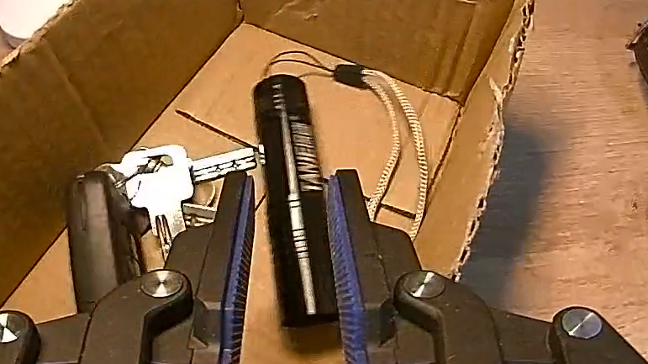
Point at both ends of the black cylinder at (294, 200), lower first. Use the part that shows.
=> (311, 324) and (277, 75)
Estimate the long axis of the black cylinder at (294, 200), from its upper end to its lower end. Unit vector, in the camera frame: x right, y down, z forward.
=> (0.16, 0.88, -0.45)
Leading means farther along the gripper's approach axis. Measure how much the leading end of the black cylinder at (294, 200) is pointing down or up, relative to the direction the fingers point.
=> 33° up
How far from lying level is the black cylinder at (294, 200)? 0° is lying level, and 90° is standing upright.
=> 0°
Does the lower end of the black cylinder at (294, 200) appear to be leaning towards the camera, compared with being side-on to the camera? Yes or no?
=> Yes
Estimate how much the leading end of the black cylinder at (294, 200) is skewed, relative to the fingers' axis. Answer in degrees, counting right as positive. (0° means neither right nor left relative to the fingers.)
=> -8
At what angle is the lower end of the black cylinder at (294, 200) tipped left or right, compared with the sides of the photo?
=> 8° right
